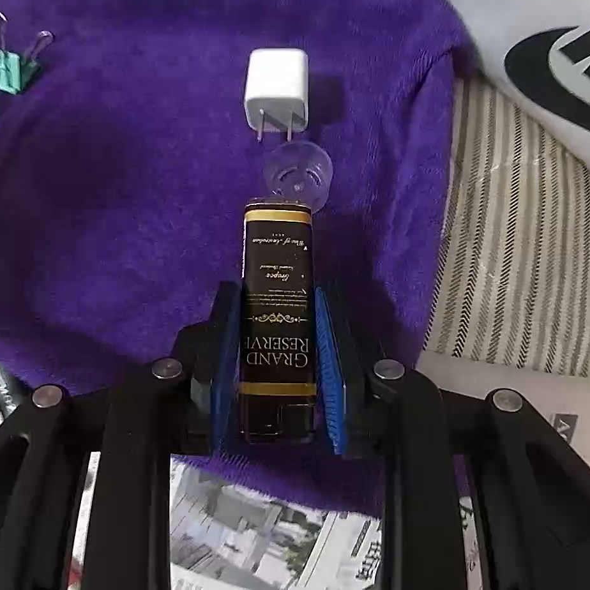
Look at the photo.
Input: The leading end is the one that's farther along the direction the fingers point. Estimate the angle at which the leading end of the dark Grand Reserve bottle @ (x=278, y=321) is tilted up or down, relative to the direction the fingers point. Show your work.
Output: Ends: upper (x=275, y=197); lower (x=282, y=444)
Axis, lower to upper (right, down, forward): [-0.04, -0.98, 0.17]
Fingers: [-0.04, -0.49, 0.87]
Result: 50° up
